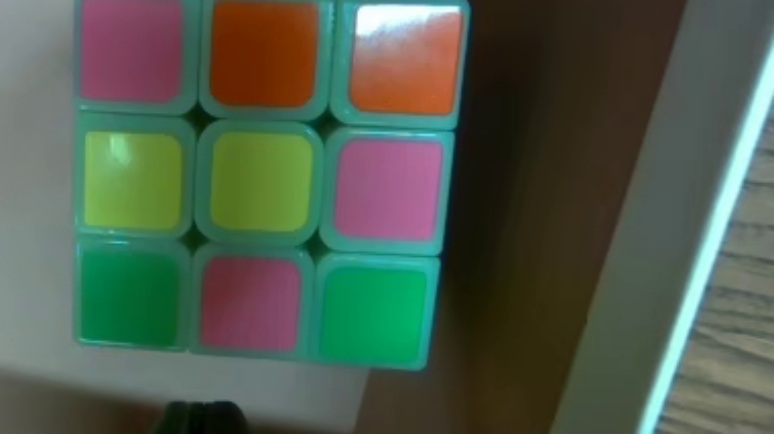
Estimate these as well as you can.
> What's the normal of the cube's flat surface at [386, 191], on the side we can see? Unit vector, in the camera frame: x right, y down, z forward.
x=0.20, y=0.22, z=-0.95
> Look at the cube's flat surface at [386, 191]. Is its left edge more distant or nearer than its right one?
nearer
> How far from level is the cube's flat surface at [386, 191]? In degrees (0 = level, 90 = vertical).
1 degree
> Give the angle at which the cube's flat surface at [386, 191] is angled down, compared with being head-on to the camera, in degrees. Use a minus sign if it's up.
11
